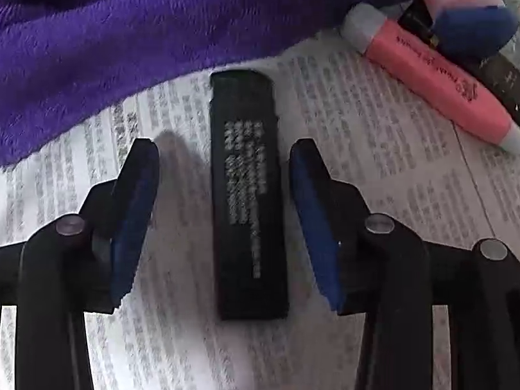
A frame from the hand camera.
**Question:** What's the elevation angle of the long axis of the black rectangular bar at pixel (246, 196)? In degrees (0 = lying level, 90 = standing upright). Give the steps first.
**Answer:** Ends: lower (252, 321); upper (239, 69)
Axis, upper to lower (right, down, forward): x=0.07, y=0.99, z=-0.15
Up: x=0.09, y=-0.13, z=-0.99
Result: 2°

